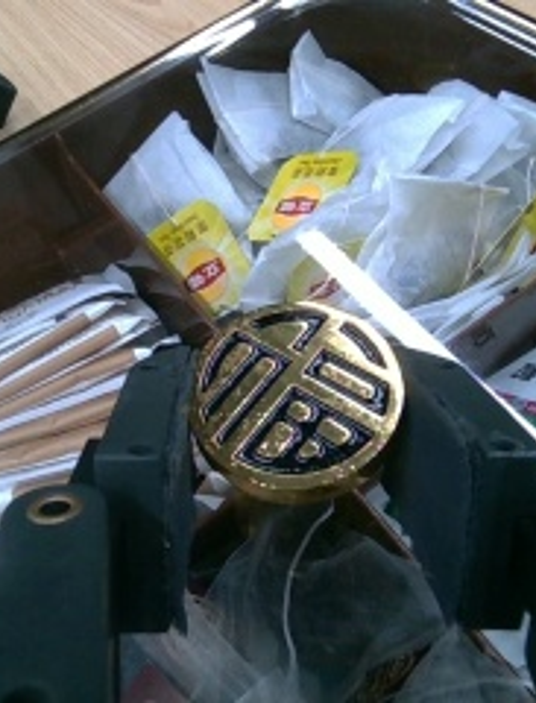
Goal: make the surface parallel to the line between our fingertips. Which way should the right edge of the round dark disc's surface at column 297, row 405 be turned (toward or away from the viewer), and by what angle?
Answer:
Turn it away from the viewer by 8 degrees.
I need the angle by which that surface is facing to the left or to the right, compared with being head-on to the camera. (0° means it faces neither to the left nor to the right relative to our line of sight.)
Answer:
To the left by 3 degrees.
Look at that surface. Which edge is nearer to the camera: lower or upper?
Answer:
The lower edge.
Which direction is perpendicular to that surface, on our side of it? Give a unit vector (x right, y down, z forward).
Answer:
(-0.09, -0.55, -0.83)
